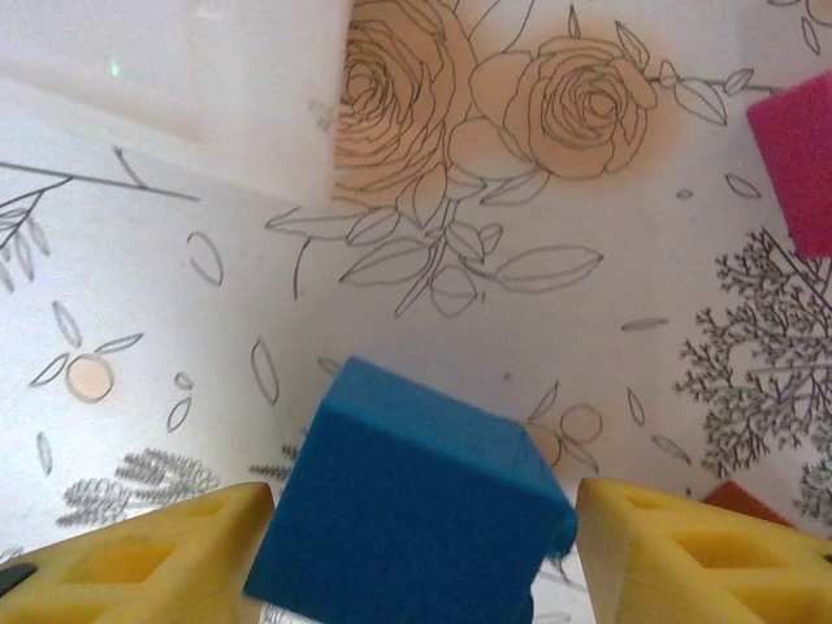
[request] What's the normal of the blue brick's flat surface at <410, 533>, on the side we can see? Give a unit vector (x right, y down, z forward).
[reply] x=-0.01, y=0.07, z=-1.00
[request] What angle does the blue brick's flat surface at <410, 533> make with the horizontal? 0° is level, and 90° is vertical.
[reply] 3 deg
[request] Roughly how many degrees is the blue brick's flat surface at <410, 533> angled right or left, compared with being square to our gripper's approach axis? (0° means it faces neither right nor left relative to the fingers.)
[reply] 0 deg
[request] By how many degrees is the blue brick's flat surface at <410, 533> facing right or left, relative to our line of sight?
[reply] Left by 1 deg
